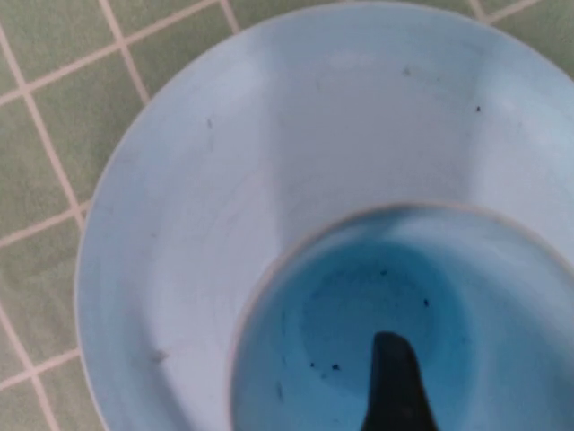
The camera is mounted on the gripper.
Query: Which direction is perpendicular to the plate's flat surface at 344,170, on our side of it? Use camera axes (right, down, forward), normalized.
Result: (-0.04, -0.02, -1.00)
